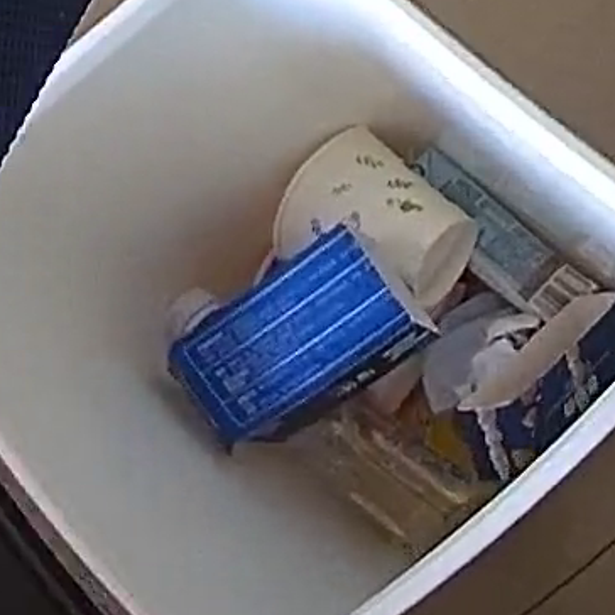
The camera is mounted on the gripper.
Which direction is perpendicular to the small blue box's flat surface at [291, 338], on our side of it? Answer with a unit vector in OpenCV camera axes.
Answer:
x=-0.38, y=0.03, z=-0.93
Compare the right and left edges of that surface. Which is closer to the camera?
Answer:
Right.
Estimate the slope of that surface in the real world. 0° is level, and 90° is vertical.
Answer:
9 deg.
